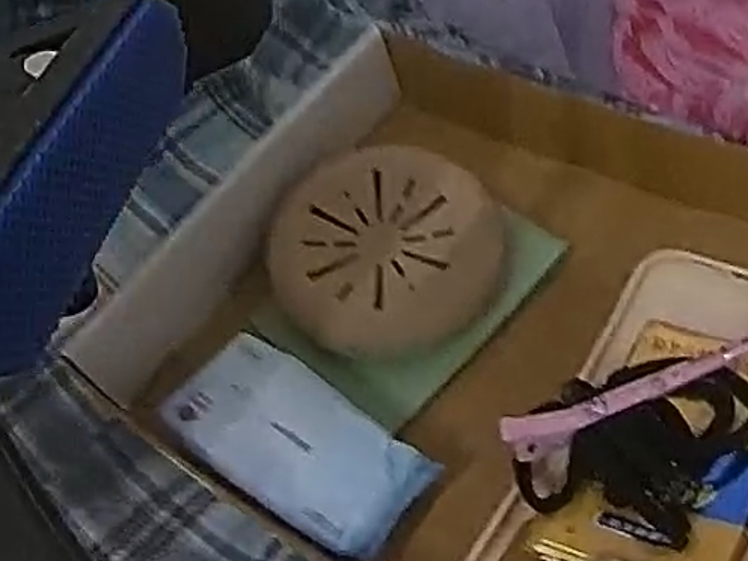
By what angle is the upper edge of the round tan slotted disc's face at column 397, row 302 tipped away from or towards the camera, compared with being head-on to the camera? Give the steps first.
Normal (right, down, forward): (-0.27, -0.37, -0.89)
Result: 21° away from the camera
